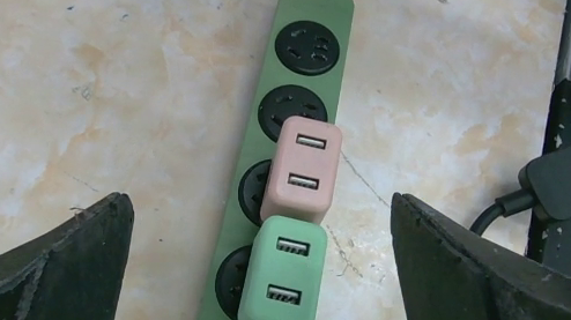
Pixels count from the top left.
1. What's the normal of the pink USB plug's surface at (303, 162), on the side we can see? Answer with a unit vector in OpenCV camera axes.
[0.13, -0.39, -0.91]
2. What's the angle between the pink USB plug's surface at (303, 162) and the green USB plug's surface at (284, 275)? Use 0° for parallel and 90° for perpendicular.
2 degrees.
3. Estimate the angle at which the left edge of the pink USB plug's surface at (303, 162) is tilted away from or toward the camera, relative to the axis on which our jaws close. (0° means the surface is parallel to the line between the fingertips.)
4 degrees toward.
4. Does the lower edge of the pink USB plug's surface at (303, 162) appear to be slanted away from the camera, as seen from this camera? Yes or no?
No.
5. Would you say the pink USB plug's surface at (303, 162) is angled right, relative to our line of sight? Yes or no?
Yes.
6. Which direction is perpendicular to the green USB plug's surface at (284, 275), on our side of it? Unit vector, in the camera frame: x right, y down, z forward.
[0.14, -0.37, -0.92]
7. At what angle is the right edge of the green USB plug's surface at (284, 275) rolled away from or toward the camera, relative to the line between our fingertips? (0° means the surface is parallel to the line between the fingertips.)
5 degrees away.
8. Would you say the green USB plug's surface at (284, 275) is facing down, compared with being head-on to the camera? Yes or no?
No.
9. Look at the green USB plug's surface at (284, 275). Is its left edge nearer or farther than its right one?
Nearer.
